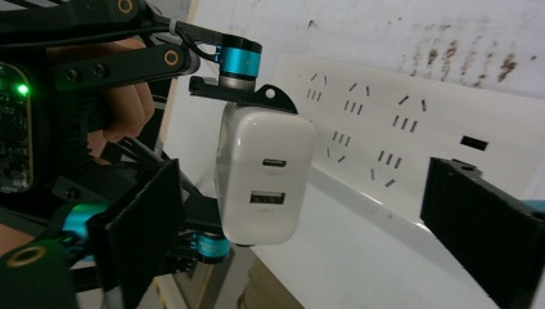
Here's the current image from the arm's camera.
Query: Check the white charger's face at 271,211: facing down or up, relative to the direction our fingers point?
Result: Down.
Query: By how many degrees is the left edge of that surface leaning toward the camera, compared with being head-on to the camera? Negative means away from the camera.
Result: 4
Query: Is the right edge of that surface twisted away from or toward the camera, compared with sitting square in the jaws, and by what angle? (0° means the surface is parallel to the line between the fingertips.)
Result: Away by 3 deg.
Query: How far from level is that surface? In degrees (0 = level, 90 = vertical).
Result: 60 deg.
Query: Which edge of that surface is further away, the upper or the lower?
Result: Lower.
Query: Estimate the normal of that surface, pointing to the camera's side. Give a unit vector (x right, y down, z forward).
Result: (0.06, 0.48, -0.88)
